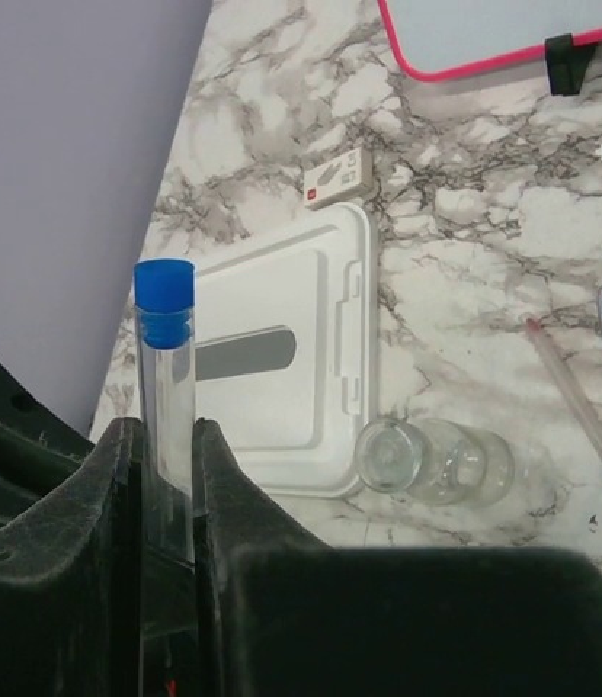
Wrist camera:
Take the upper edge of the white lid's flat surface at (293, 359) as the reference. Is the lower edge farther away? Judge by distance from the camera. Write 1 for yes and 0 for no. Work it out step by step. Normal (right, down, forward): (-0.68, -0.18, -0.71)
Result: 0
